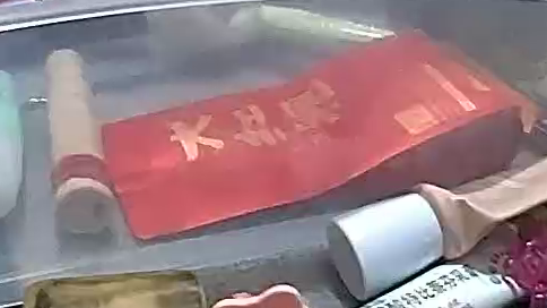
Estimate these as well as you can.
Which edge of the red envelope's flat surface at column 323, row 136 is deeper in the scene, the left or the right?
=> The right edge
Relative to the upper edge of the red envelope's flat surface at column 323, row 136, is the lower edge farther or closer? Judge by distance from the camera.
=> Farther
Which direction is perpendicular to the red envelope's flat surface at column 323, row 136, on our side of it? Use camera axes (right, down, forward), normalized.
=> (0.42, 0.57, -0.71)
